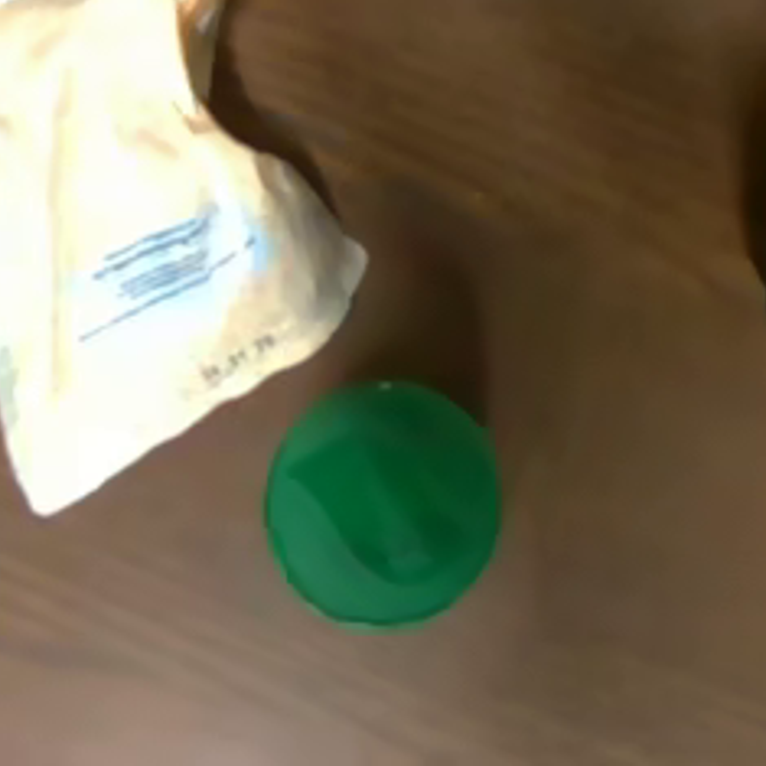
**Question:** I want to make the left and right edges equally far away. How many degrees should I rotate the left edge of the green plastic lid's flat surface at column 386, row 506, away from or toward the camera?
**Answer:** Turn it away from the camera by 1 degree

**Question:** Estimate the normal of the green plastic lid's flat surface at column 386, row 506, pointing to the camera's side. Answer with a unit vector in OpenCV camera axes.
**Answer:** [0.01, -0.16, -0.99]

